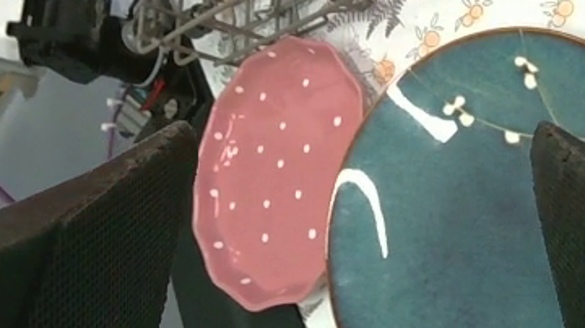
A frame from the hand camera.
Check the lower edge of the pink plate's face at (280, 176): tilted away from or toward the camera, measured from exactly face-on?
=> Toward.
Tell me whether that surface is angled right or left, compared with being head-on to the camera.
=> Left.
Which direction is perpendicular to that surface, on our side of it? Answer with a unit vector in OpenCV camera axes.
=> (-0.75, -0.15, -0.65)
